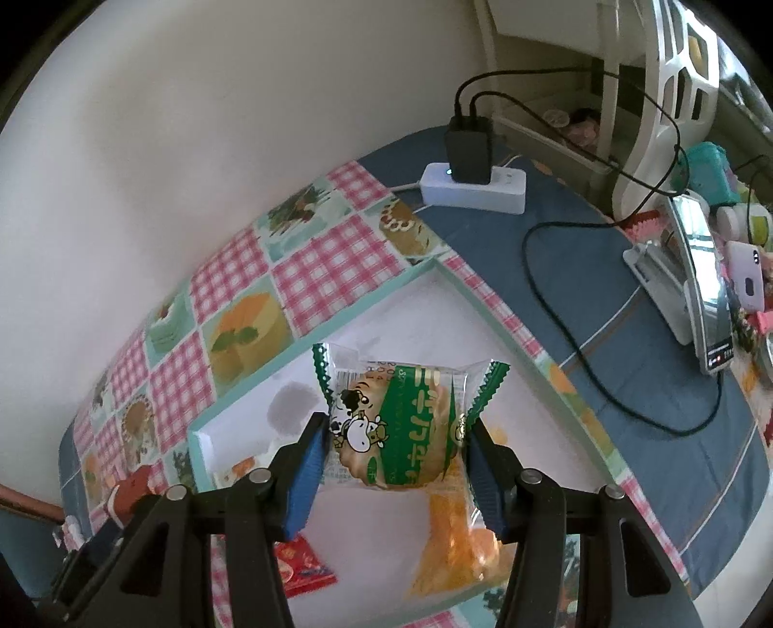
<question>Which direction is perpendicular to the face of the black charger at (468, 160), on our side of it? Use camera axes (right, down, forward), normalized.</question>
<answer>[-0.31, 0.87, -0.39]</answer>
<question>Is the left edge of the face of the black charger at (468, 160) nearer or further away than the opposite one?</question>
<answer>Further away</answer>
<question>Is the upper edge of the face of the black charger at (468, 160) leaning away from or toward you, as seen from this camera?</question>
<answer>Toward me</answer>
